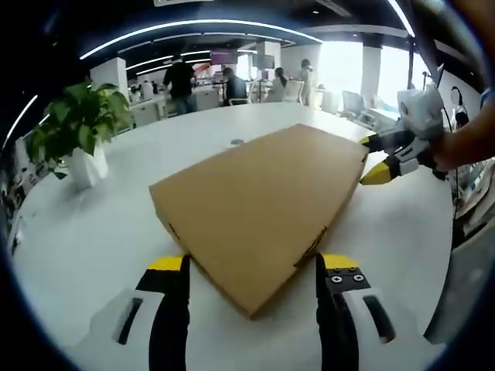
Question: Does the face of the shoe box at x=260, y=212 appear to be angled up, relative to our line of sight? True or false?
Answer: True.

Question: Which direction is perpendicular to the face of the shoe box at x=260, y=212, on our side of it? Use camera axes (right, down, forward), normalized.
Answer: [-0.01, -0.78, -0.63]

